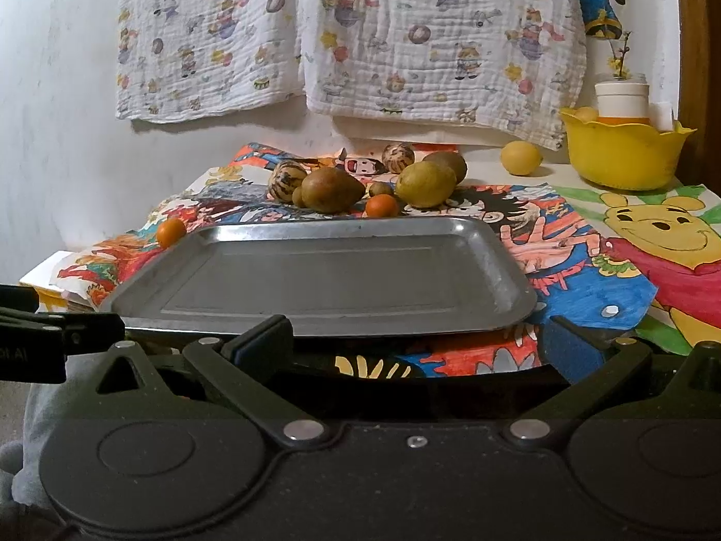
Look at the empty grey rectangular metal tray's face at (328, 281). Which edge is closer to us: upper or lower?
lower
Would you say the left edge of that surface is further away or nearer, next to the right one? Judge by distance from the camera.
further away
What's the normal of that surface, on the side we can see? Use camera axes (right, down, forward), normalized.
x=-0.08, y=-0.89, z=-0.45
